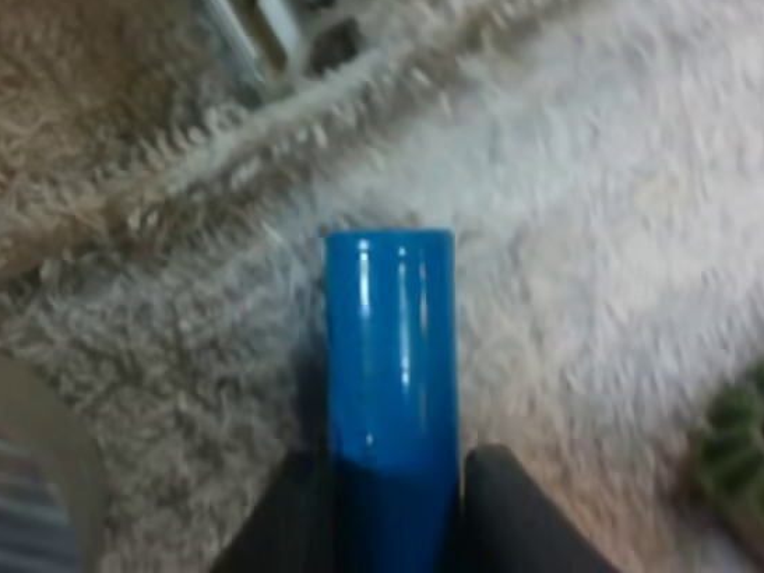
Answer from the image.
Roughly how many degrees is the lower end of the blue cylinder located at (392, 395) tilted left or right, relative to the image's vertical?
2° right.

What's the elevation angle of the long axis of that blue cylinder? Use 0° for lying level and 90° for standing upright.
9°.

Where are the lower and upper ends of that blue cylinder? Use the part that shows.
(398, 572) and (387, 230)

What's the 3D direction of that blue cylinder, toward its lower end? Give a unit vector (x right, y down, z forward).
[0.03, 1.00, -0.05]

